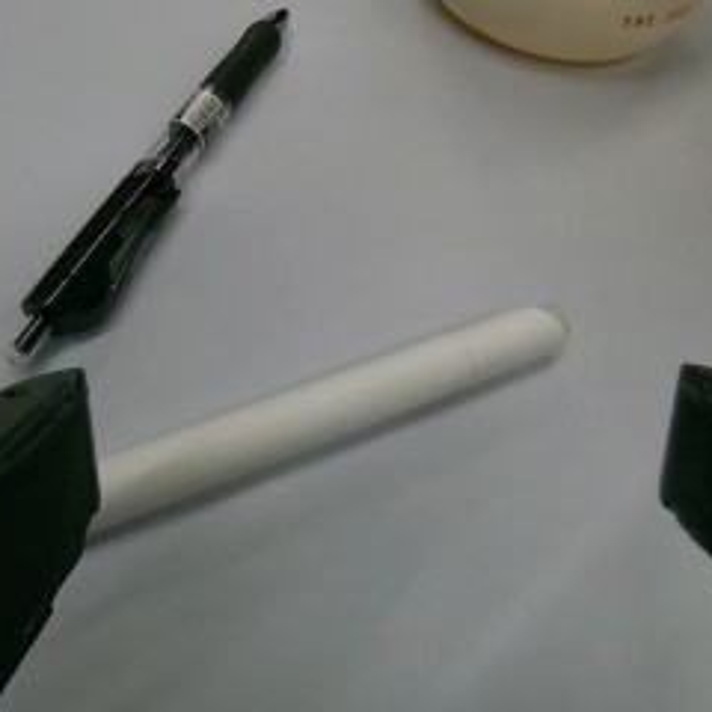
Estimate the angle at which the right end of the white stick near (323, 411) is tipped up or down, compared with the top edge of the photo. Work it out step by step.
Ends: right (564, 318); left (80, 503)
Result: 21° up
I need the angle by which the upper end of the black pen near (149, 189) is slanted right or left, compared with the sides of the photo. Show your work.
Ends: upper (282, 6); lower (23, 366)
Result: 36° right
